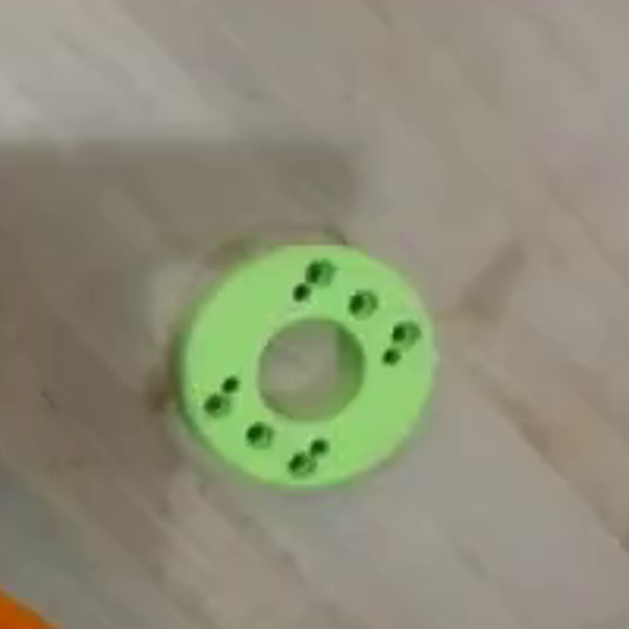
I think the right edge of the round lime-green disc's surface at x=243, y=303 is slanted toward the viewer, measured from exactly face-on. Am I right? no
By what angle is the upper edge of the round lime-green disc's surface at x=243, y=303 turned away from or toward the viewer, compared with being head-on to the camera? 4° toward
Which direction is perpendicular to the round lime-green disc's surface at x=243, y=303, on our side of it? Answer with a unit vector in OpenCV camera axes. [0.29, 0.08, -0.95]
